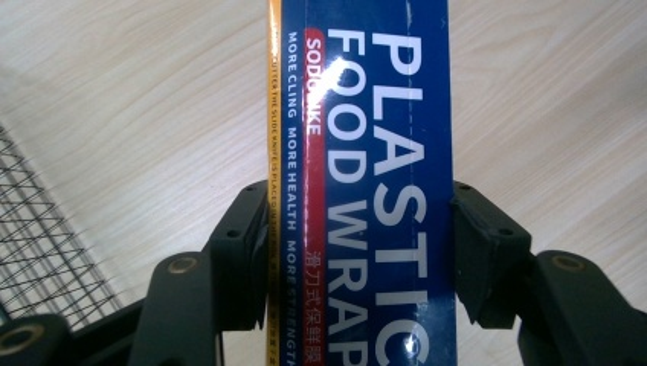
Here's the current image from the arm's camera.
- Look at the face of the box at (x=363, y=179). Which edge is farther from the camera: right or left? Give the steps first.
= Normal (right, down, forward): x=0.15, y=-0.07, z=-0.99
Result: right
